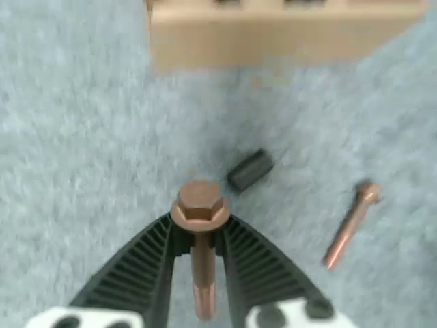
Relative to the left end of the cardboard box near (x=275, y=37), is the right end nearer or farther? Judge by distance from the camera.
farther
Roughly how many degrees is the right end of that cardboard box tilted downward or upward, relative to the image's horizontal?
2° upward
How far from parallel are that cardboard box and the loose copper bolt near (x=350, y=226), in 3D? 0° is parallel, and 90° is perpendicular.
49°
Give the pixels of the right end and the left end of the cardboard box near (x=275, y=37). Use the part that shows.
(x=423, y=31) and (x=147, y=42)
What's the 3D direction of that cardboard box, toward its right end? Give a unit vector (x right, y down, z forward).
[0.98, -0.11, 0.17]
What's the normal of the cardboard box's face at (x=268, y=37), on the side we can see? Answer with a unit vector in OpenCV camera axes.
[0.13, 0.98, -0.12]
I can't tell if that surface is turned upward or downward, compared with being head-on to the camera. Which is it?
downward
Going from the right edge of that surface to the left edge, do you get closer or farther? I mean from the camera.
closer
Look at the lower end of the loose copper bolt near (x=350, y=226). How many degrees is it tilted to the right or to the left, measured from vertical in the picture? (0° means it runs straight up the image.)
30° to the left
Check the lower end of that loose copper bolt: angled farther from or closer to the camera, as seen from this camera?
closer to the camera
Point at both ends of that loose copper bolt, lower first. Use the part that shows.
(x=326, y=268) and (x=375, y=183)
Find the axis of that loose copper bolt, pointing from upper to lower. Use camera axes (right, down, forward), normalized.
[-0.55, 0.82, -0.14]
